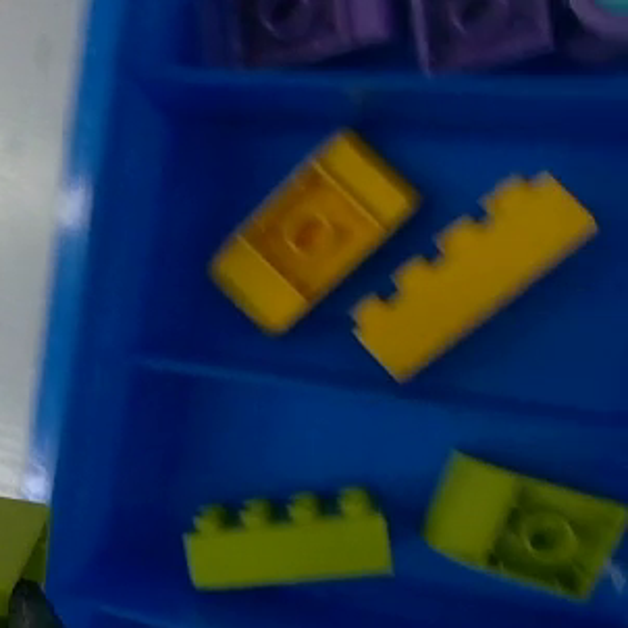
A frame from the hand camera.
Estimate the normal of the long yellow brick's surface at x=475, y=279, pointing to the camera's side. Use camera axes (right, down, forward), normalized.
[-0.04, -0.03, -1.00]
